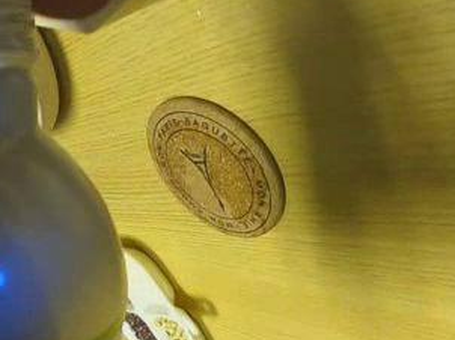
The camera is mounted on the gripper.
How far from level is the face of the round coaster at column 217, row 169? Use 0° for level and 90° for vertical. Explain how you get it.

Normal (right, down, forward): [-0.59, 0.49, -0.64]
Up: [-0.57, 0.48, -0.66]
Result: 1 degree

